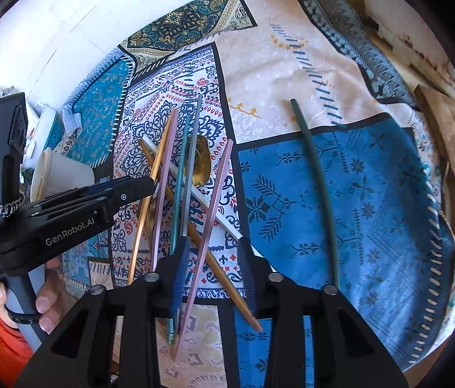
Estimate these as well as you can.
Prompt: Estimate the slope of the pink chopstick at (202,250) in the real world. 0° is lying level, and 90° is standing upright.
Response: 2°.

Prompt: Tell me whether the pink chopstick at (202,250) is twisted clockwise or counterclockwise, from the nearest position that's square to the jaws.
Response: Clockwise.

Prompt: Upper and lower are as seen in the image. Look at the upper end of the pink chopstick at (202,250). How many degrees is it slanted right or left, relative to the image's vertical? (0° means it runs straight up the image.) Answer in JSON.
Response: {"direction": "right", "degrees": 14}

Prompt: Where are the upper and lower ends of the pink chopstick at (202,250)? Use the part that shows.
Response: (229,139) and (175,359)

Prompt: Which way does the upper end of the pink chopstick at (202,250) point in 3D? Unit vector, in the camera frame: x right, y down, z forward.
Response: (0.23, -0.97, 0.08)

